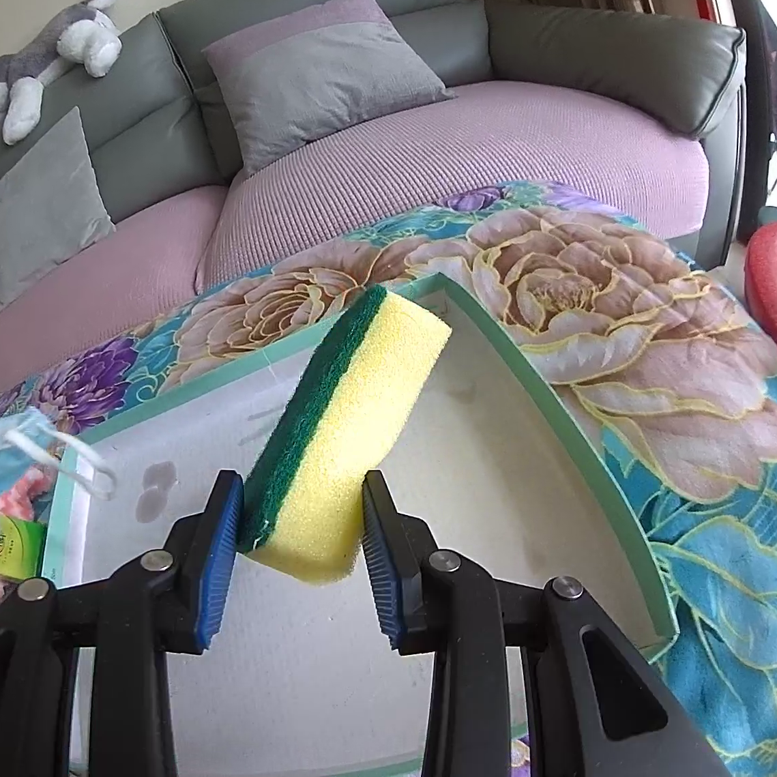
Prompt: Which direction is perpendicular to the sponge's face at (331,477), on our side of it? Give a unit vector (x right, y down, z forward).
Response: [0.43, -0.11, -0.90]

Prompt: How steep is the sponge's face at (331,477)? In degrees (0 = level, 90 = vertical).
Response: 50 deg

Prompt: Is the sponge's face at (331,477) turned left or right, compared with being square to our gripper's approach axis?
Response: Right

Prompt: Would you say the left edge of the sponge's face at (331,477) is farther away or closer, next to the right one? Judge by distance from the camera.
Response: Closer

